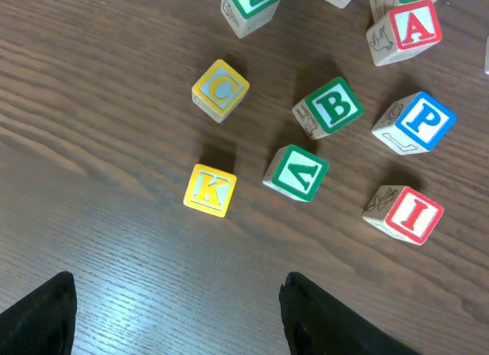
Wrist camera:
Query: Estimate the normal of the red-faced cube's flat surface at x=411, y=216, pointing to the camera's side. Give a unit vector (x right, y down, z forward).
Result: (0.14, -0.01, -0.99)
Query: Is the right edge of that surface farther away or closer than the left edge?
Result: Farther away.
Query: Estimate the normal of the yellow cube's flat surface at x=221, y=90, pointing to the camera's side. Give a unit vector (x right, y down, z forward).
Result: (0.13, 0.02, -0.99)
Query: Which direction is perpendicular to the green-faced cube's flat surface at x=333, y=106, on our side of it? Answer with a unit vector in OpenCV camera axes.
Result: (0.13, -0.01, -0.99)
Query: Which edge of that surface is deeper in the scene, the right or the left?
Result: The right edge.
